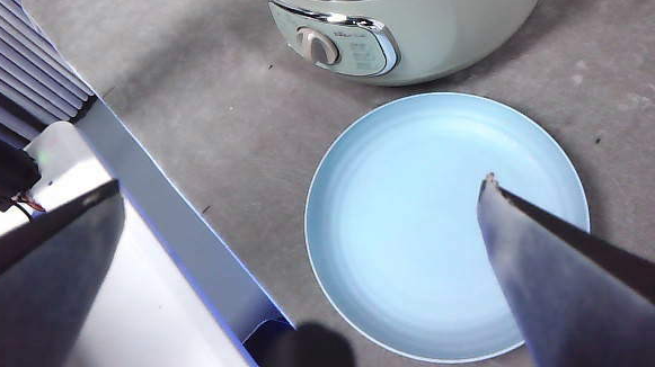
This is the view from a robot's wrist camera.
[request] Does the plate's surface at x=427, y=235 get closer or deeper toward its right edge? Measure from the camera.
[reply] closer
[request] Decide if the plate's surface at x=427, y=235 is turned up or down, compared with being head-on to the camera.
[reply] up
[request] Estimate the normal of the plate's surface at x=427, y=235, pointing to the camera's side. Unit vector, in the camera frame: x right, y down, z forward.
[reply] x=-0.32, y=-0.35, z=-0.88
